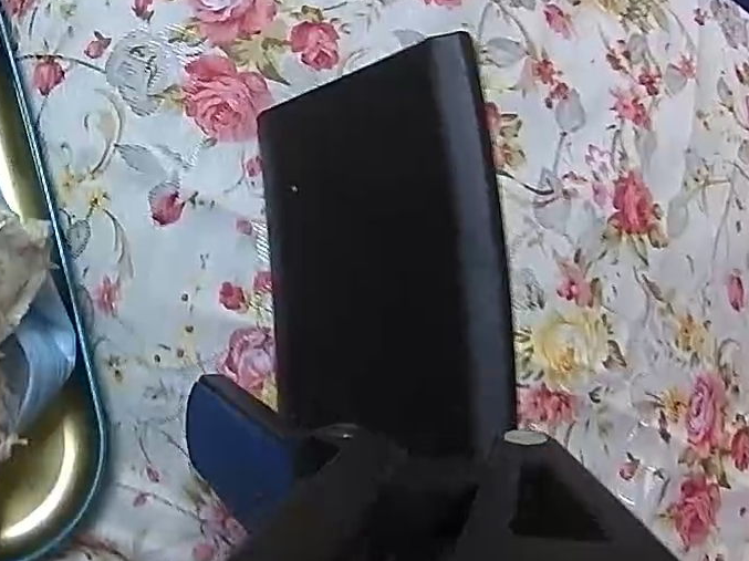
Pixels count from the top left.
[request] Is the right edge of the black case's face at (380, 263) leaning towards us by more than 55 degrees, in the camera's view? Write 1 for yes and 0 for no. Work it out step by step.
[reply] Normal (right, down, forward): [-0.65, 0.08, -0.75]
Result: 0
